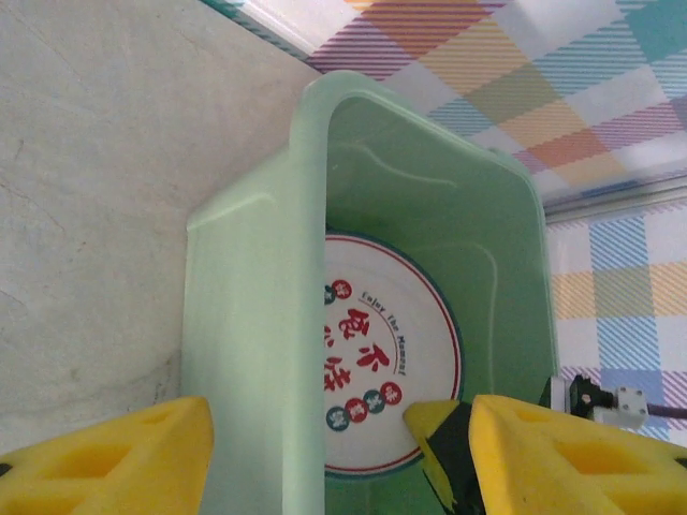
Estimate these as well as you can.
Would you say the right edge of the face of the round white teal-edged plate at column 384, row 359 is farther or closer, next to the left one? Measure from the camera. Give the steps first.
Normal (right, down, forward): (0.29, -0.32, -0.90)
Result: farther
